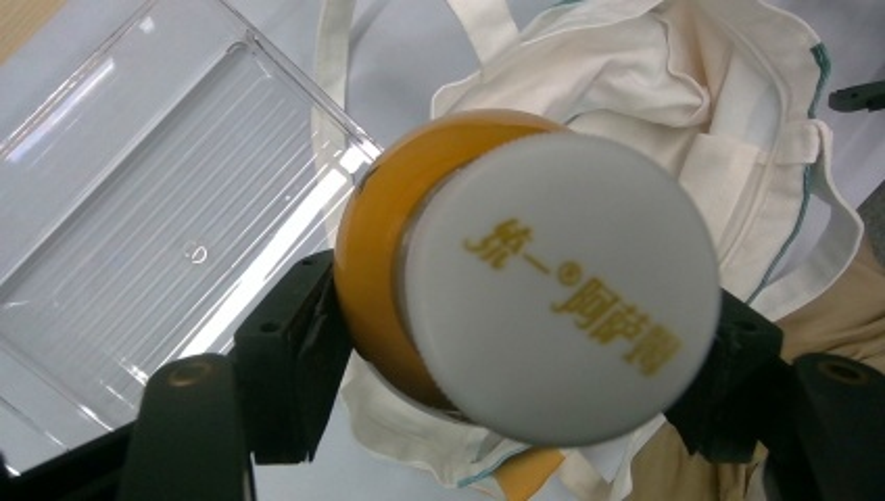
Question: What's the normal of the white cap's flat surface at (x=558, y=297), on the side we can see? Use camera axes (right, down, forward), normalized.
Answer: (0.06, 0.00, -1.00)

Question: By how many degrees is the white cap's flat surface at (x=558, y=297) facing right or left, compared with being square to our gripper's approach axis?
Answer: Right by 3°

